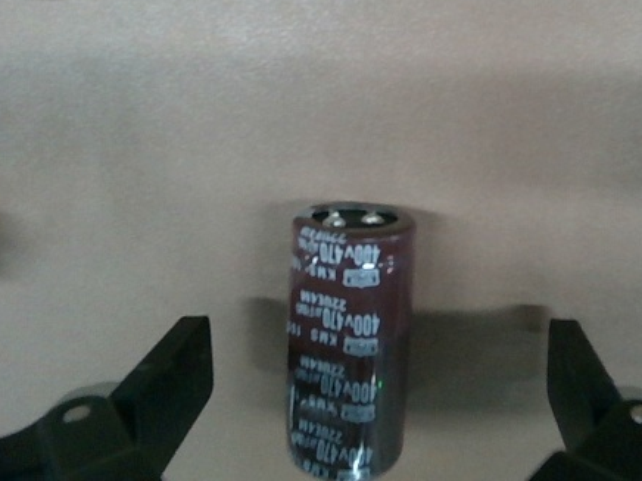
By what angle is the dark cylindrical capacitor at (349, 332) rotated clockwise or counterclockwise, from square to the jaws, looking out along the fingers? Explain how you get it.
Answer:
Ends: lower (346, 480); upper (351, 203)
Axis, upper to lower (right, down, forward): x=0.00, y=0.96, z=0.28
Fingers: x=0.16, y=-0.27, z=0.95
Result: 3 deg clockwise.
